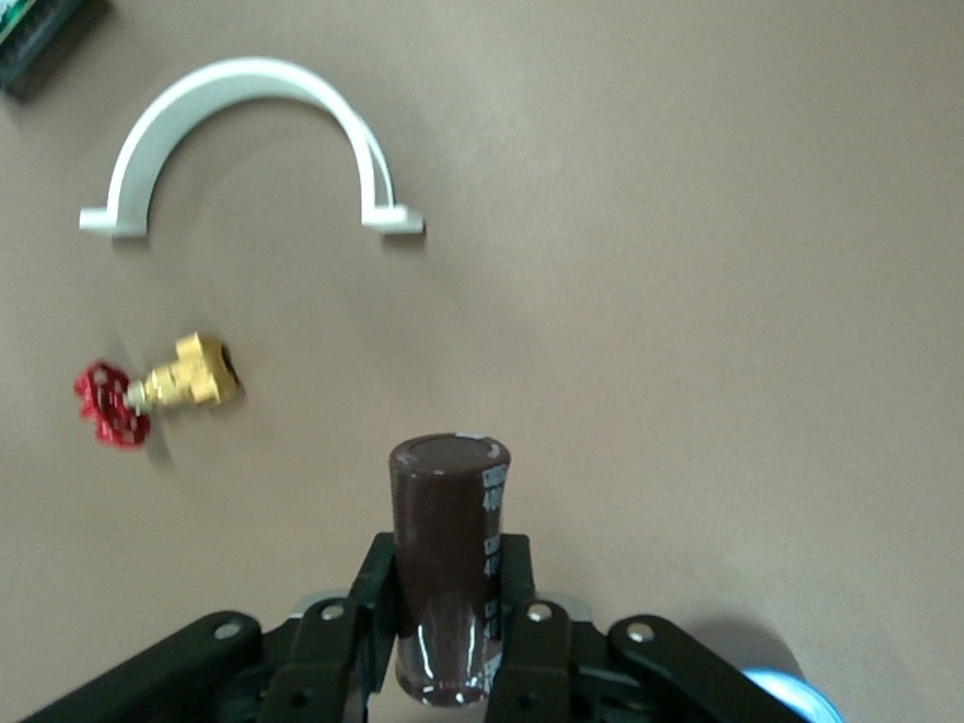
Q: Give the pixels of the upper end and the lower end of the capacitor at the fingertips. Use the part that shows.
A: (445, 434) and (452, 707)
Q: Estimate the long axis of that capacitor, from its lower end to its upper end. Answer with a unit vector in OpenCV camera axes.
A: [-0.02, -0.99, -0.11]
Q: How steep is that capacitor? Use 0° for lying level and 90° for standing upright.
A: 8 degrees
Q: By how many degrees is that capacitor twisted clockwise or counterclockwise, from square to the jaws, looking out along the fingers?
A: 0 degrees
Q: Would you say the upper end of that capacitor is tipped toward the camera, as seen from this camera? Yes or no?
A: yes
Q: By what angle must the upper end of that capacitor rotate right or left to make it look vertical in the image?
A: turn it 1 degree right
